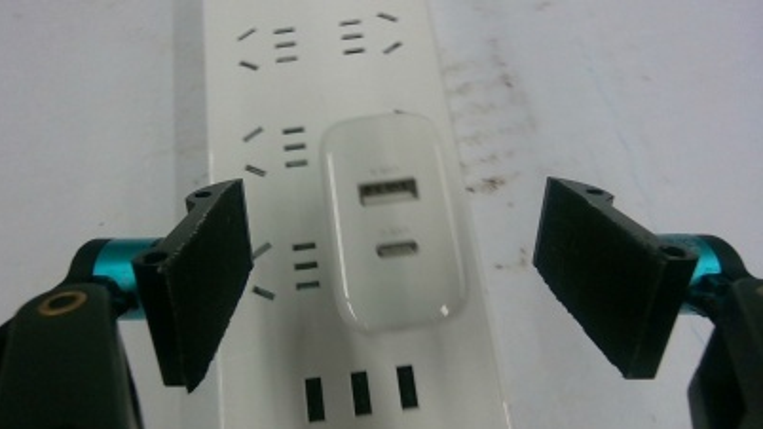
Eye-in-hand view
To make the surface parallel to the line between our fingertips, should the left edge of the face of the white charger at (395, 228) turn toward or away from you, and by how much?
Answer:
turn it toward me by 2°
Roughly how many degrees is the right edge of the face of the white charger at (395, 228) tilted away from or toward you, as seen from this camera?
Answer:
away from me by 4°
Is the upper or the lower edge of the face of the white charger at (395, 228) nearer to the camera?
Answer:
the lower edge
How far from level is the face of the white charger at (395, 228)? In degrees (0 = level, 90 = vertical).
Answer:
0°
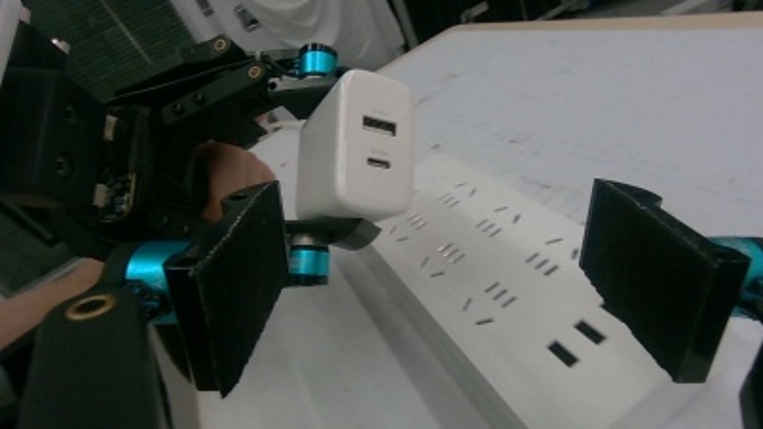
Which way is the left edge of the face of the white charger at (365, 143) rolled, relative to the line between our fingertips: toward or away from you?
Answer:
toward me
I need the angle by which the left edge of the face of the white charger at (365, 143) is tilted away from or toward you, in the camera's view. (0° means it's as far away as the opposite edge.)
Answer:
toward me by 24°
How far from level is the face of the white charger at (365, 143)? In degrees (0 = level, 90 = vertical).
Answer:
64°
